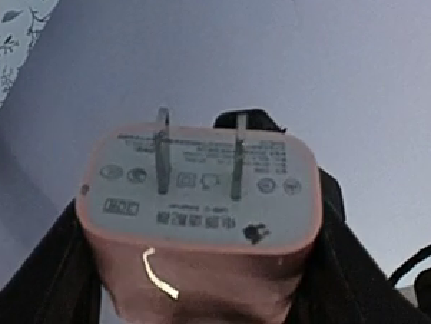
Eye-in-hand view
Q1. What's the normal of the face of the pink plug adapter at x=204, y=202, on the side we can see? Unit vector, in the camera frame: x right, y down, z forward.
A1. (0.07, -0.46, -0.88)

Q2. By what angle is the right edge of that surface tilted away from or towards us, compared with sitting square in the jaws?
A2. 3 deg away

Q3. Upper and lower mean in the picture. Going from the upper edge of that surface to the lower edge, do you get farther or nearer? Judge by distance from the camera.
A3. Nearer

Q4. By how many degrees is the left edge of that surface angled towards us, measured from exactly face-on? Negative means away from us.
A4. 3

